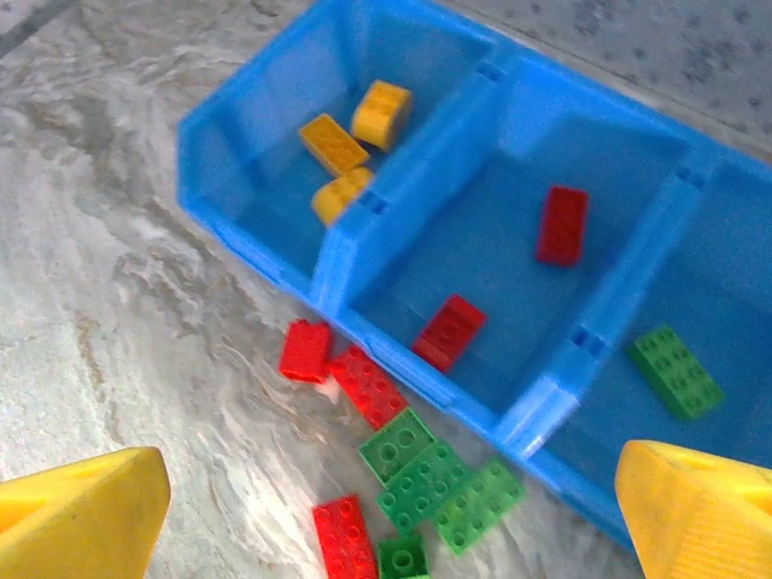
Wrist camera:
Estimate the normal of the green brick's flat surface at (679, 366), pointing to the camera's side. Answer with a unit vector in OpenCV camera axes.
[-0.09, -0.33, -0.94]
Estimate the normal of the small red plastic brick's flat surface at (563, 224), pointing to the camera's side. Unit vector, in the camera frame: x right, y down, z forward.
[-0.13, -0.35, -0.93]
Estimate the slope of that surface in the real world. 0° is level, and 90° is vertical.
5 degrees
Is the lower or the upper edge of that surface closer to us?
lower
